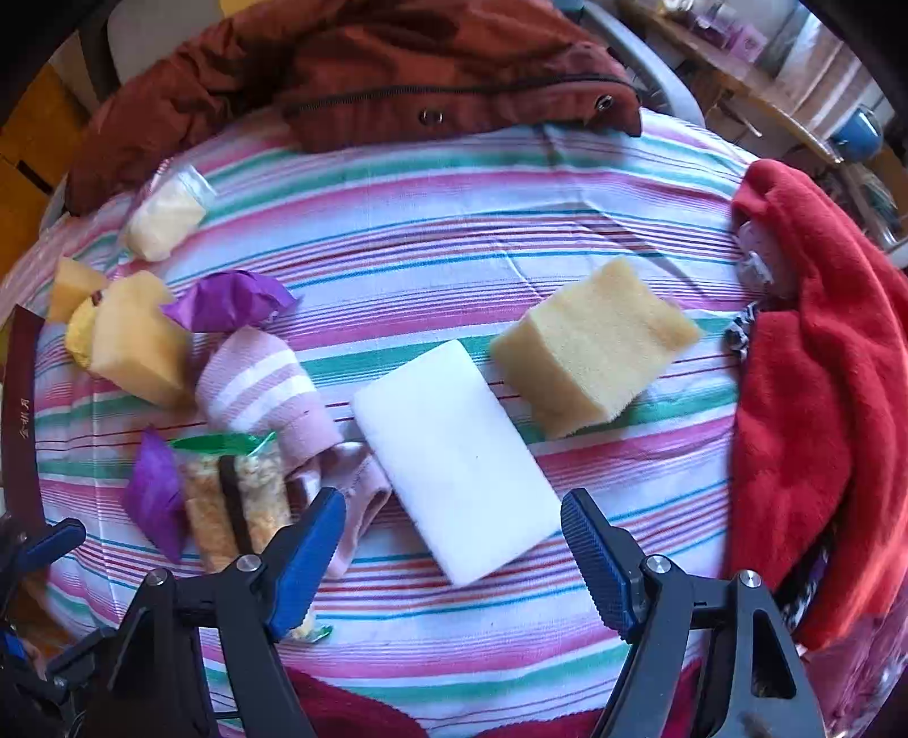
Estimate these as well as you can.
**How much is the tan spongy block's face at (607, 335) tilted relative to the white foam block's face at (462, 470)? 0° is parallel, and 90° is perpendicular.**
2°

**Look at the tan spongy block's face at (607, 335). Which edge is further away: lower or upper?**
upper

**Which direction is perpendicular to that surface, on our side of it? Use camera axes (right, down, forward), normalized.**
[-0.01, -0.24, -0.97]

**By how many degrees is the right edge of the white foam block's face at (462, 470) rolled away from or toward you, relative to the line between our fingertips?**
toward by 1°

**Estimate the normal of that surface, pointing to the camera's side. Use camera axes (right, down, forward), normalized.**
[-0.01, -0.28, -0.96]

